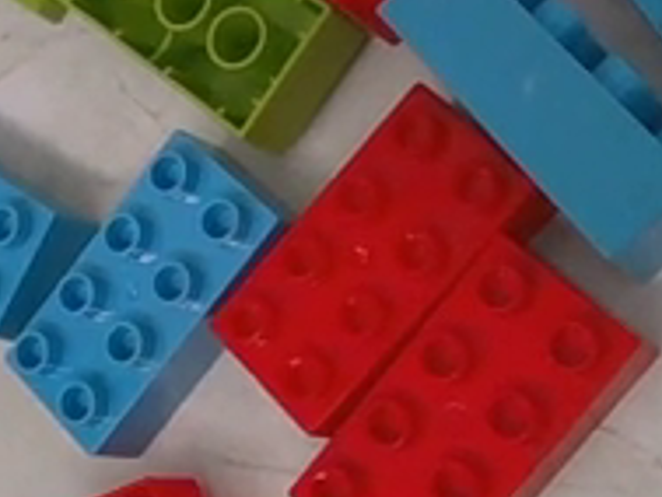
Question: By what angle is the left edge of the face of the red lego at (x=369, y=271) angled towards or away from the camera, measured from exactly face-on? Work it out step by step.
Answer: Normal (right, down, forward): [-0.39, -0.13, -0.91]
Result: Away by 21 degrees

